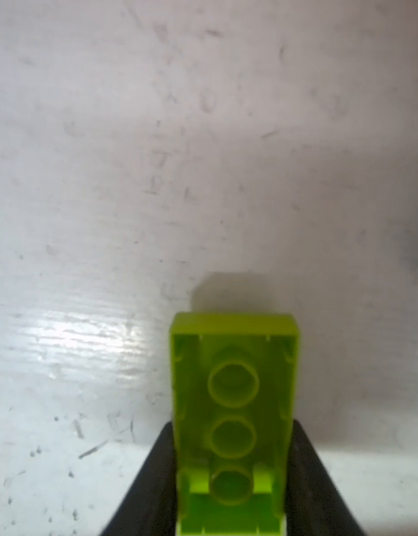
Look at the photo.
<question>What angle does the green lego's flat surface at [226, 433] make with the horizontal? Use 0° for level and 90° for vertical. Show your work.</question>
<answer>Normal (right, down, forward): [-0.05, 0.18, -0.98]
Up: [-0.06, 0.30, -0.95]
Result: 7 degrees.</answer>
